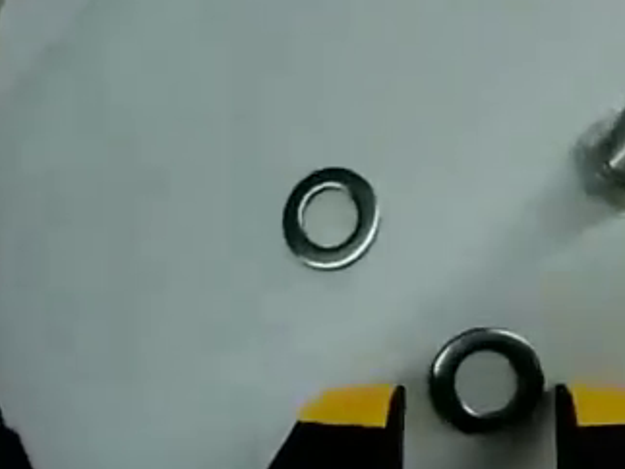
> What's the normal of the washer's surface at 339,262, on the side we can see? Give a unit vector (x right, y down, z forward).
x=-0.38, y=-0.19, z=-0.90
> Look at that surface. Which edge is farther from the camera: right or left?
left
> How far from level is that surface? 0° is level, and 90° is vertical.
1°
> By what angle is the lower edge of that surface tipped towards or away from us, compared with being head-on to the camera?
towards by 8°
